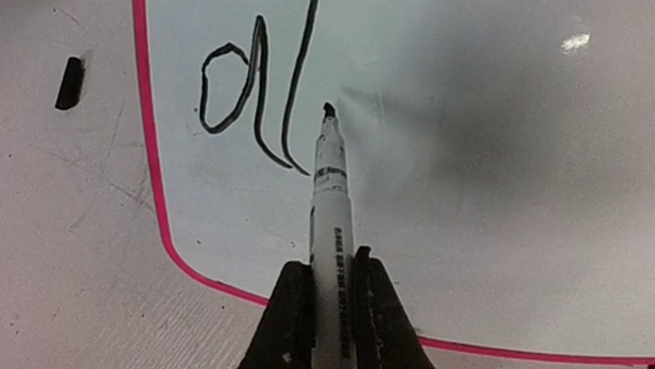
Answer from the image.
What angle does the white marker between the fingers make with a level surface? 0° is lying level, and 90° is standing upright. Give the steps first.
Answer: Ends: upper 330,103; lower 334,368
Axis, lower to upper (right, down, forward): x=0.00, y=-0.72, z=0.69
Up: x=-0.10, y=-0.27, z=-0.96
Result: 28°
